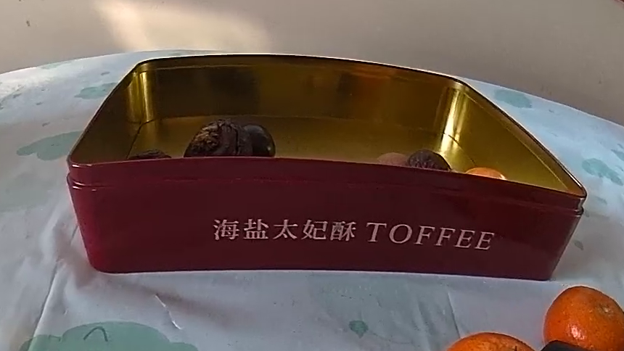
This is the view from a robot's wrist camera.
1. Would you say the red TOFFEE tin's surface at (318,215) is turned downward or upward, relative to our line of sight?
down
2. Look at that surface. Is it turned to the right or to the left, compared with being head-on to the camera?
right
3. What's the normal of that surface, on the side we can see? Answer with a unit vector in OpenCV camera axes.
x=0.13, y=0.45, z=-0.89
